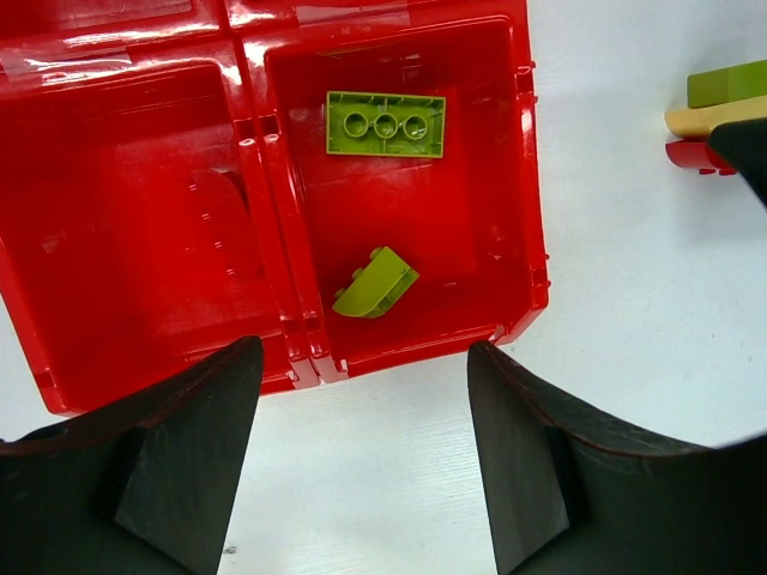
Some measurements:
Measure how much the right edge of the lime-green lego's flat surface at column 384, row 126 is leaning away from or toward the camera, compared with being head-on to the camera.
8 deg away
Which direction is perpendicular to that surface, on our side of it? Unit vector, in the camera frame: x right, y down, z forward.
x=0.13, y=0.35, z=-0.93
